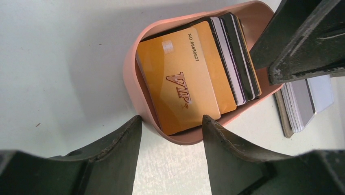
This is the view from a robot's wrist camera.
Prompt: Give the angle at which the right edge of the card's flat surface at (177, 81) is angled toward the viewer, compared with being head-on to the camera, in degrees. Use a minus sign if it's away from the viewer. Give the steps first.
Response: Normal (right, down, forward): (0.09, 0.07, -0.99)
Result: -7

